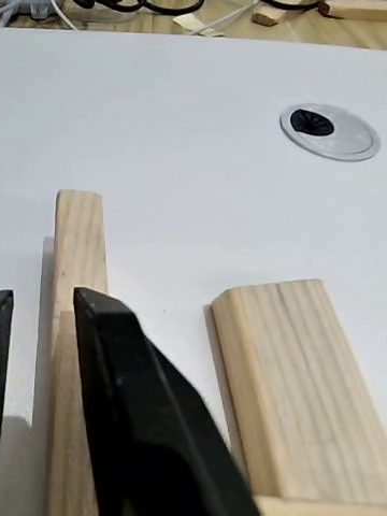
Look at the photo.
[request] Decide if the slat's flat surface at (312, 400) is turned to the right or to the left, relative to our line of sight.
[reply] right
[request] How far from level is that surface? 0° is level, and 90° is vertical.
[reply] 1 deg
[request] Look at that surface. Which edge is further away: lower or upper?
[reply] upper
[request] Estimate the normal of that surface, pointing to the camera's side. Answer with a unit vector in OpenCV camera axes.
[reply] (0.31, -0.57, -0.76)
